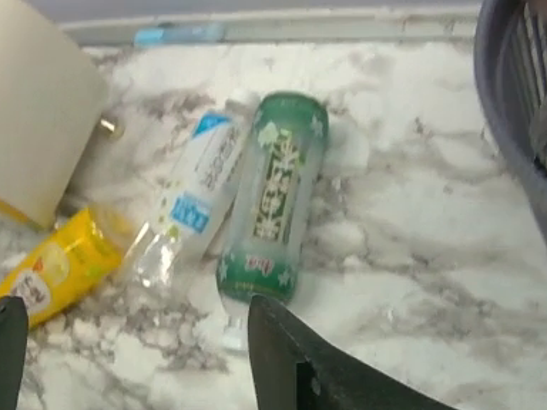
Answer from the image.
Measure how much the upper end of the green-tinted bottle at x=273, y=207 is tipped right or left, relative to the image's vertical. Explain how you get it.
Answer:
Ends: upper x=300, y=94; lower x=245, y=317
Result: 14 degrees right
